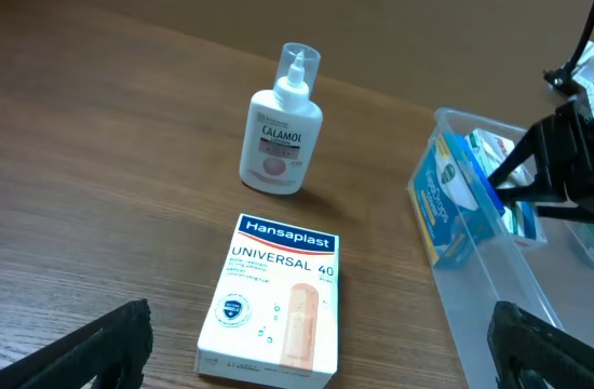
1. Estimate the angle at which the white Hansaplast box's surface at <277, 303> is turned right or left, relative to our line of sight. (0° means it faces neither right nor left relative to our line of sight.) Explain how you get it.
Normal (right, down, forward): (0.21, -0.69, -0.69)
Result: right by 11 deg
